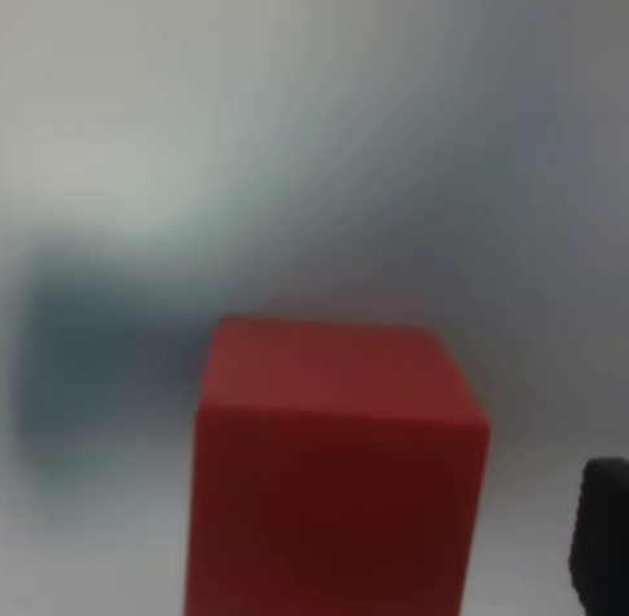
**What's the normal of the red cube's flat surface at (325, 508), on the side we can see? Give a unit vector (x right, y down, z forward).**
(0.07, 0.23, -0.97)

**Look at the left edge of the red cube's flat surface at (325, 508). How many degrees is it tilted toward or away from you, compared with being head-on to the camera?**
toward by 5°

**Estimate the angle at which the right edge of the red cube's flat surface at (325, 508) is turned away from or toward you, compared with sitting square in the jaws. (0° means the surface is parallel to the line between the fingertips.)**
toward by 3°

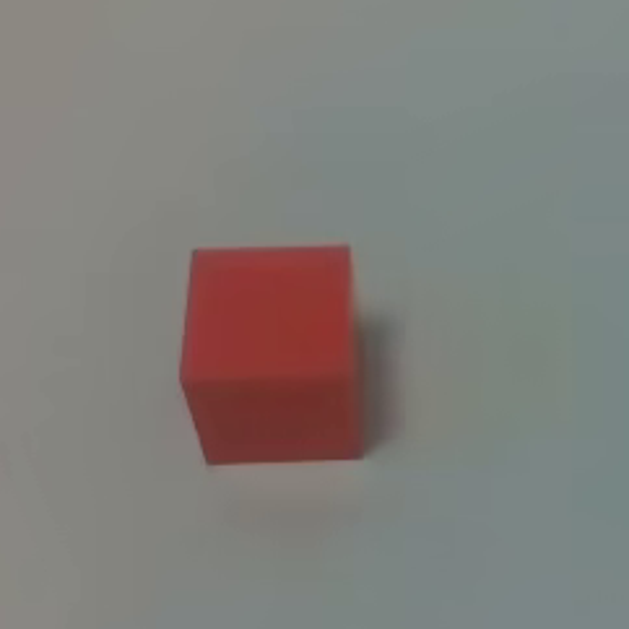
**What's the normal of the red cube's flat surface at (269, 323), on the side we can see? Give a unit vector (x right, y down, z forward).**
(-0.13, -0.65, -0.75)

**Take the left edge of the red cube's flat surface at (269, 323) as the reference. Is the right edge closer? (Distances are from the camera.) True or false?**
true

